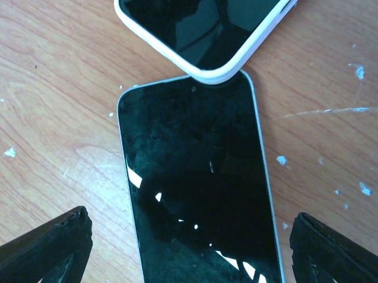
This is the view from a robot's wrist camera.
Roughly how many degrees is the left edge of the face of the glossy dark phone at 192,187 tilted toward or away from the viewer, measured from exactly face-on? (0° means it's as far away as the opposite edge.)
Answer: Away from the viewer by 10°.
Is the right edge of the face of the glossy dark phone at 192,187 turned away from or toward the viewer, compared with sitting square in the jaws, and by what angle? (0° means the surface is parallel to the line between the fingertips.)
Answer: Toward the viewer by 10°.
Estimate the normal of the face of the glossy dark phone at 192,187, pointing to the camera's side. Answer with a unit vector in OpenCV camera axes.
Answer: x=-0.19, y=0.04, z=-0.98
